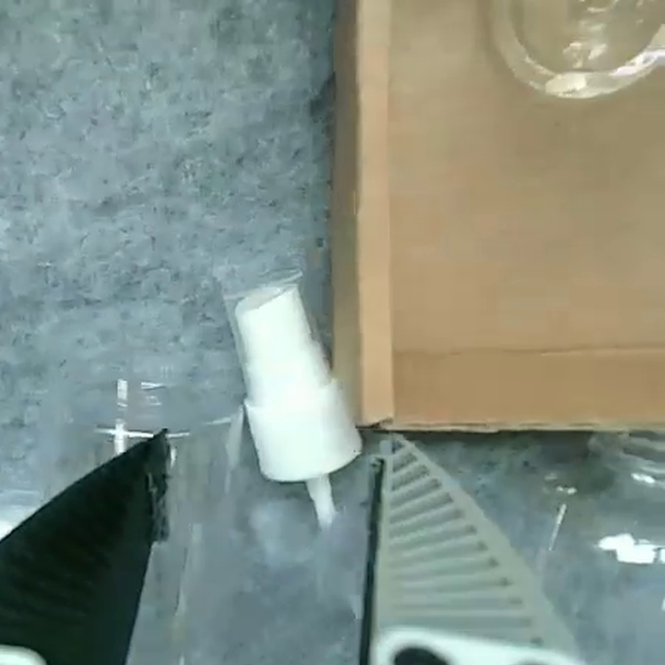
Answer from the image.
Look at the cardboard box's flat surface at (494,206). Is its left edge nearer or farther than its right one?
nearer
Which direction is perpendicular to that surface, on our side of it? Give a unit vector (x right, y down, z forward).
x=0.12, y=0.21, z=-0.97
